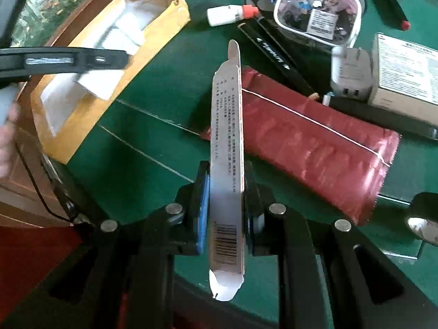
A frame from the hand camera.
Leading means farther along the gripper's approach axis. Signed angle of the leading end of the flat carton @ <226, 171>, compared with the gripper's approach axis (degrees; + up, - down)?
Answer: 46
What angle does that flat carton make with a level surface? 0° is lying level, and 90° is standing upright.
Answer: 2°
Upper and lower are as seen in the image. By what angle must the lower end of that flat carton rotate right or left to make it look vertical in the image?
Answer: turn it right by 1°
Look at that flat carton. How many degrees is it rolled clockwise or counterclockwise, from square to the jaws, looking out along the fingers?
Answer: clockwise by 1°
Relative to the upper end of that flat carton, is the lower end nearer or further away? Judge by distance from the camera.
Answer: nearer
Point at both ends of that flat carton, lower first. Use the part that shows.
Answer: <224, 301> and <229, 39>
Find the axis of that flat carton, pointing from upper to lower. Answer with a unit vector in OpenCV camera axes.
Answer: x=-0.03, y=0.97, z=-0.25
